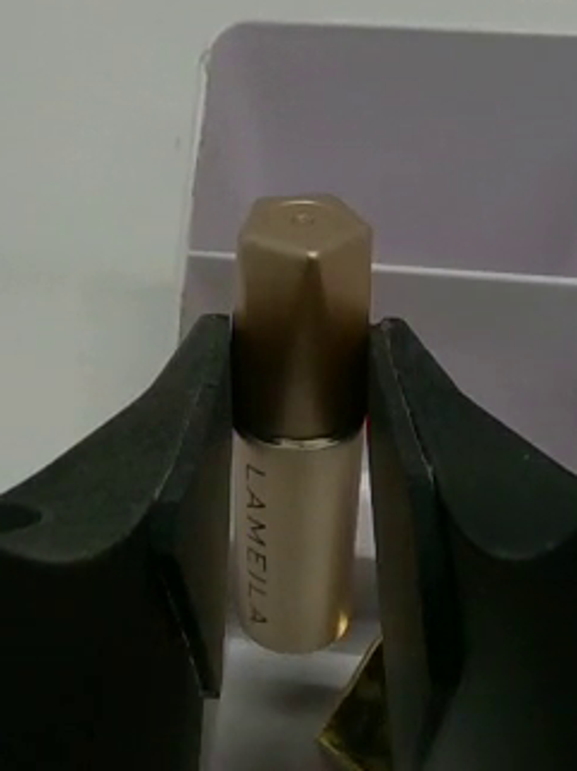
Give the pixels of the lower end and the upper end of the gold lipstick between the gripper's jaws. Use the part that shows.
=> x=297, y=652 and x=302, y=197
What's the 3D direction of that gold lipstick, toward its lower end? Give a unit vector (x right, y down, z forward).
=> (0.00, 0.87, 0.48)
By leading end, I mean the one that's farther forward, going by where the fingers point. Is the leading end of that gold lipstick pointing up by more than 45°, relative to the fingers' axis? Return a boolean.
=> true
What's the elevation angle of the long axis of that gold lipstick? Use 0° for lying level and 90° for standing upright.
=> 54°
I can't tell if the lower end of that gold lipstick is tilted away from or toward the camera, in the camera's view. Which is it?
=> away
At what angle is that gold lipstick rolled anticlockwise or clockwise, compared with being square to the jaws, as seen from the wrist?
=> clockwise by 1°
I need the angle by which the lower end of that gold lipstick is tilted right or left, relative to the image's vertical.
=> left by 1°
